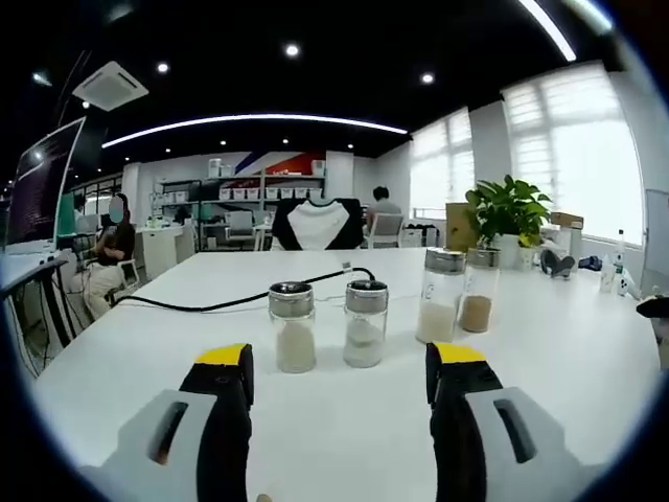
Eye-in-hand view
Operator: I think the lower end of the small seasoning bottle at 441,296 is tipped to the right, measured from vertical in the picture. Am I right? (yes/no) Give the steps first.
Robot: Ends: lower 432,343; upper 446,249
Result: no
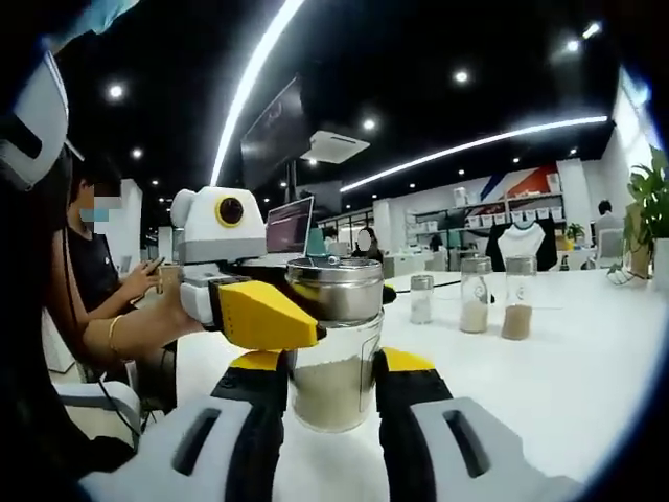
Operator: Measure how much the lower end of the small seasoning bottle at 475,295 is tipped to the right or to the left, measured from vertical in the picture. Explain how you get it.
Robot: Ends: lower 474,333; upper 474,257
Result: 0°
